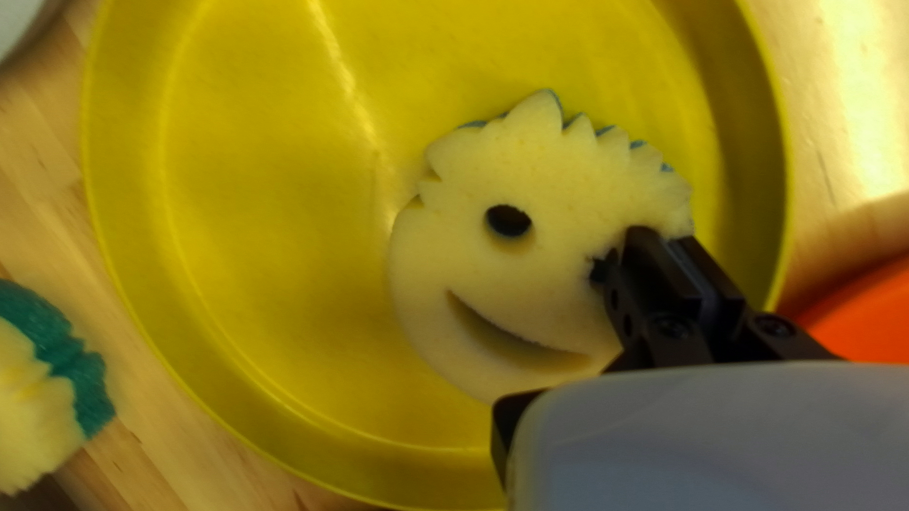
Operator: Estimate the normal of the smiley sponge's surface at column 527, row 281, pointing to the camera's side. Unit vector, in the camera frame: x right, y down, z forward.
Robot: [-0.26, 0.32, -0.91]
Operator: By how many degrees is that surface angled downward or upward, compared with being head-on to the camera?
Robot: 22 degrees down
